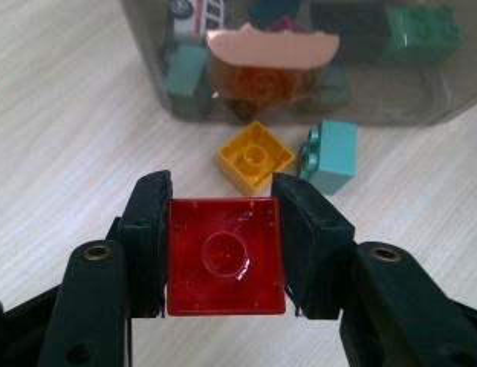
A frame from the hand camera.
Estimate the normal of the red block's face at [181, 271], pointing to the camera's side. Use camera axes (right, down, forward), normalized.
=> x=0.14, y=-0.30, z=-0.94
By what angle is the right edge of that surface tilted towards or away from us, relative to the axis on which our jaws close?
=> Away by 1°.
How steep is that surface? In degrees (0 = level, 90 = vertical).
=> 5°.
